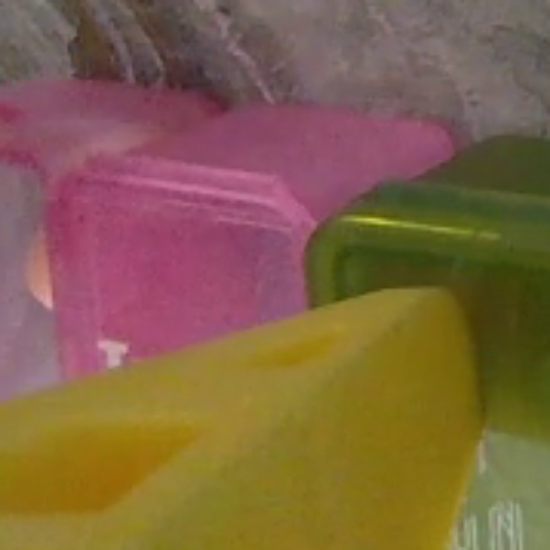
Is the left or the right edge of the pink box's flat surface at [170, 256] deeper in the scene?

the left edge

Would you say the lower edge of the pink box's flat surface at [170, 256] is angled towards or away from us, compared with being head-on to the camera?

away from us

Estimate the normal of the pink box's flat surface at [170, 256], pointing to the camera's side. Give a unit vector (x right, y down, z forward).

(-0.64, 0.36, -0.68)

